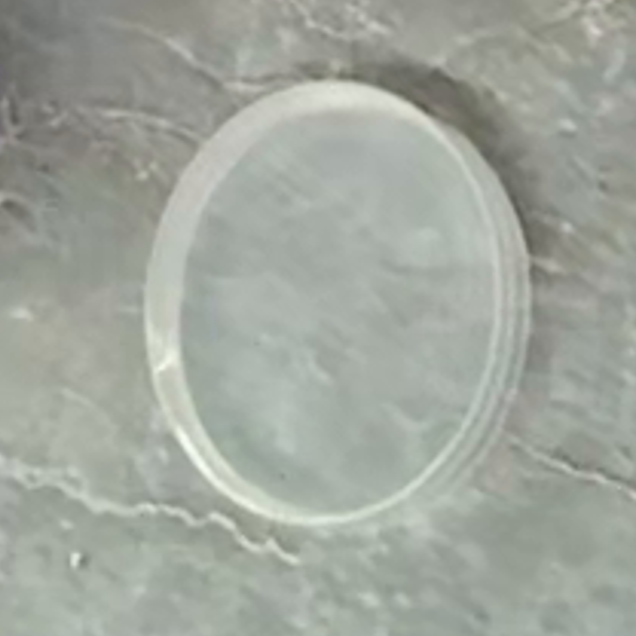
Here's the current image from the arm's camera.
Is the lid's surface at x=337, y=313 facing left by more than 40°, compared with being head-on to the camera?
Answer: no
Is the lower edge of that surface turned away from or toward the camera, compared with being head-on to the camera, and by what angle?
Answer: 6° toward
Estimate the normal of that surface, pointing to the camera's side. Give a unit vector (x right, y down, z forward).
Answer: x=-0.37, y=-0.09, z=-0.92
